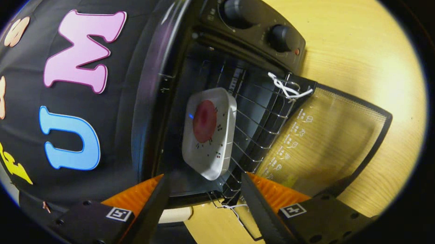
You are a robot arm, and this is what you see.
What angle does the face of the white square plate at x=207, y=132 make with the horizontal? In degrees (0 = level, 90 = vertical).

3 deg

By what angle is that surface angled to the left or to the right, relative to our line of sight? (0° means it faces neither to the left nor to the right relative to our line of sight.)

54 deg left

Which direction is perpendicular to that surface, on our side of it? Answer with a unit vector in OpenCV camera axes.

(-0.77, -0.06, -0.63)

